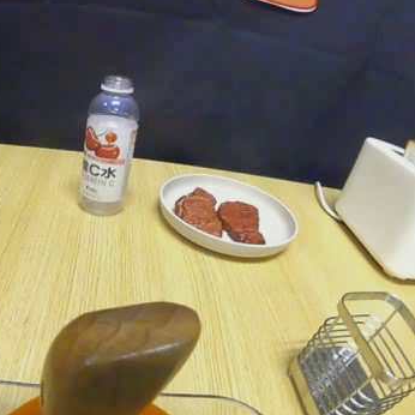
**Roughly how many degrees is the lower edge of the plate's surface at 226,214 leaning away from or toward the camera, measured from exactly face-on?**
toward the camera by 61 degrees

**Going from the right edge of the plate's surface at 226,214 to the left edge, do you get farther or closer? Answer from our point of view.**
closer

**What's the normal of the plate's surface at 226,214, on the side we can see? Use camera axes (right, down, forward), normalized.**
(0.25, -0.85, -0.47)

